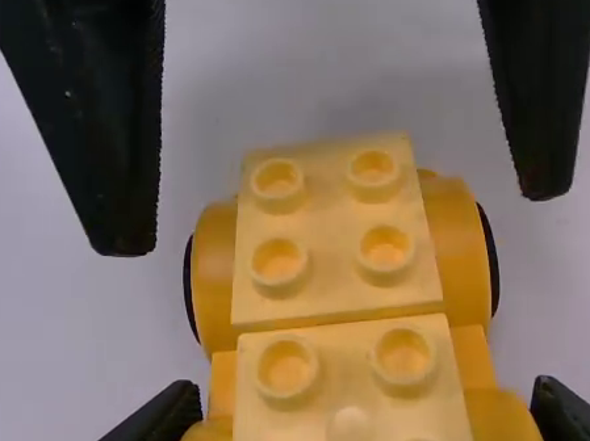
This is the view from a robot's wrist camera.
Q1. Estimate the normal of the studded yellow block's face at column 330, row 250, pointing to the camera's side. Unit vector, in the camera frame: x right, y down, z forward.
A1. [-0.15, -0.55, -0.82]

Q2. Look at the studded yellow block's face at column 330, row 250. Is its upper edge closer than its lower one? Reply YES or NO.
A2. NO

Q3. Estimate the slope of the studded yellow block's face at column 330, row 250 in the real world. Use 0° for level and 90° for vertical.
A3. 4 deg

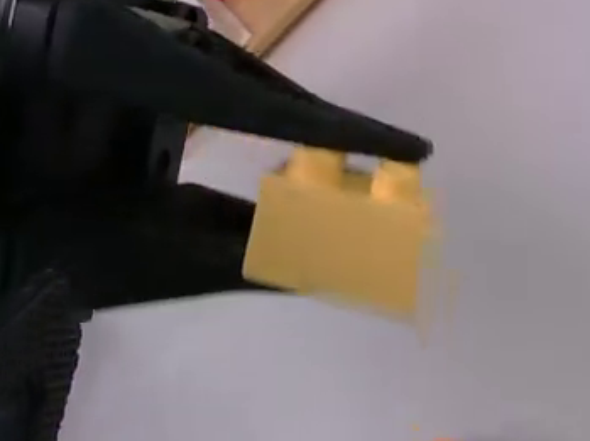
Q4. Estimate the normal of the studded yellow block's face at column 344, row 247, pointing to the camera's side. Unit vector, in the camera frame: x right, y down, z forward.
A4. [-0.13, 0.26, -0.96]

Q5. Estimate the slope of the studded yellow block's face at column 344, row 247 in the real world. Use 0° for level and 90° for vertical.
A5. 54 deg

